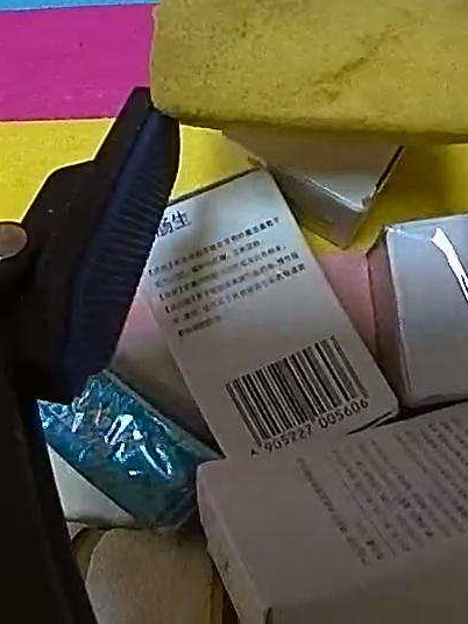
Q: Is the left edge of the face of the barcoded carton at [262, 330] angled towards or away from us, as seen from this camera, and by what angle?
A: Away by 2°.
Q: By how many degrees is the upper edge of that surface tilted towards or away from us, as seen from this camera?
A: Away by 5°.
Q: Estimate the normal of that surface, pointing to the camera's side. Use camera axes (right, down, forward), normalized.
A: [-0.07, -0.11, -0.99]
